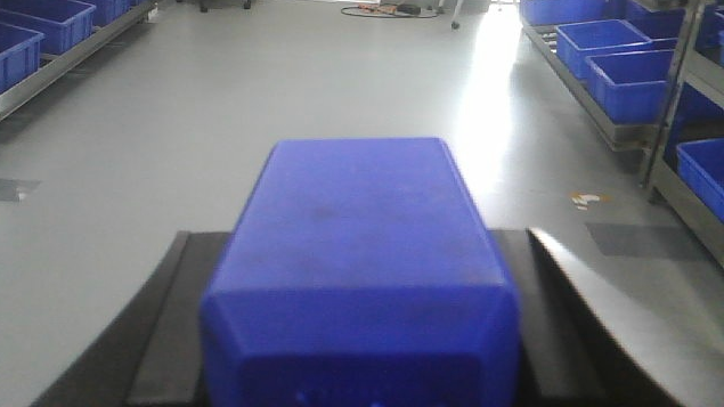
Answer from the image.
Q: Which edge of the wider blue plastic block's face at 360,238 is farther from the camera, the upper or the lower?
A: The upper edge.
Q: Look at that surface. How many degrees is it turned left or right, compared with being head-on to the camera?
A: Left by 5°.
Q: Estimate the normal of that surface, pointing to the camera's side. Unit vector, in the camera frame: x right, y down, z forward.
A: (-0.04, -0.87, -0.50)
